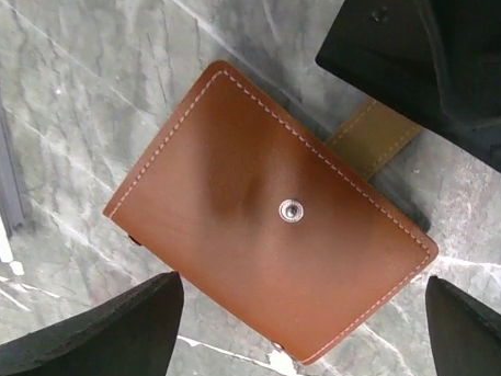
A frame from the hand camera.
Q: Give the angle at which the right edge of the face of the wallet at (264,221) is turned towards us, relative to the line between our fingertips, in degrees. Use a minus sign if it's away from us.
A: 0
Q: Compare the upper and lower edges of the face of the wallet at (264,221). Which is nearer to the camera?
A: upper
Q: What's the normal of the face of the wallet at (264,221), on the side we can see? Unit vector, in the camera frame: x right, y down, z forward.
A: x=-0.15, y=0.37, z=-0.92
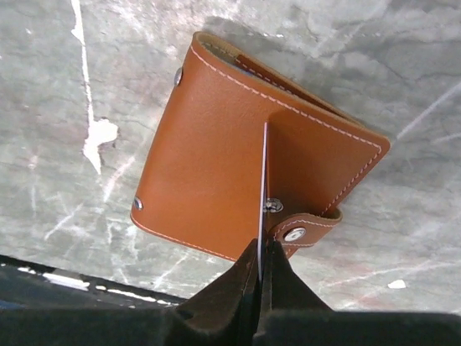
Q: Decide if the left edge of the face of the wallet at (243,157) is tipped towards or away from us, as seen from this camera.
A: away
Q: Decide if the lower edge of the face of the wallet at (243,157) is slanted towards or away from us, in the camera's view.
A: away
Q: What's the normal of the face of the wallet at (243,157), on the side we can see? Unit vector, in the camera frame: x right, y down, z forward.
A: x=-0.21, y=0.63, z=-0.75
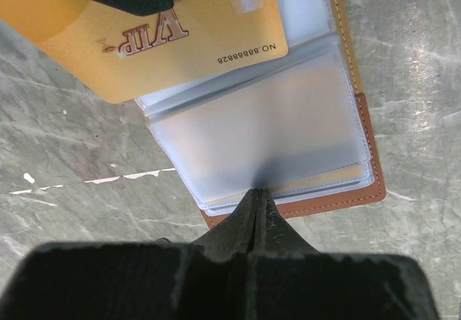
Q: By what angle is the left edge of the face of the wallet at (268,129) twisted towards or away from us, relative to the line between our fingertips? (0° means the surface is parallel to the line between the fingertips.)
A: 6 degrees away
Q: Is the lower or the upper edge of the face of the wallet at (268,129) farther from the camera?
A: lower
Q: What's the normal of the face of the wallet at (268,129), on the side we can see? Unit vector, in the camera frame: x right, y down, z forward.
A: x=-0.23, y=0.49, z=-0.84
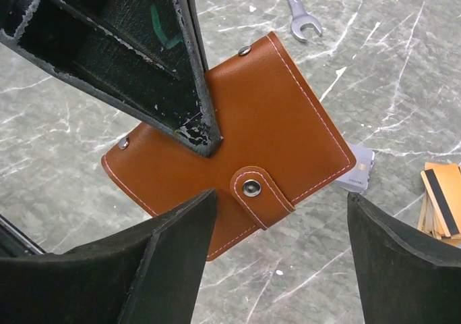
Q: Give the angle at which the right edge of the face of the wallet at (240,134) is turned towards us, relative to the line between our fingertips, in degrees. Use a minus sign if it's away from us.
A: -7
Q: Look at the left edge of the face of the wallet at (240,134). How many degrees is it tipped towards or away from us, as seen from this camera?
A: 3 degrees away
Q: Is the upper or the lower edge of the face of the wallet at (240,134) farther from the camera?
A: lower
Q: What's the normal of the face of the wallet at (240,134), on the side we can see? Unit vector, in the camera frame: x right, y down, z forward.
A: x=-0.08, y=0.32, z=-0.95
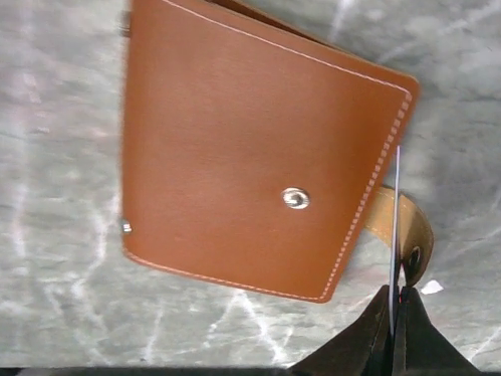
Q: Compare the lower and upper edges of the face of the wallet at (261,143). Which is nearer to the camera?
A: upper
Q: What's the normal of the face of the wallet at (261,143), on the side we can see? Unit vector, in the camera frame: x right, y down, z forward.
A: x=-0.21, y=0.53, z=-0.82
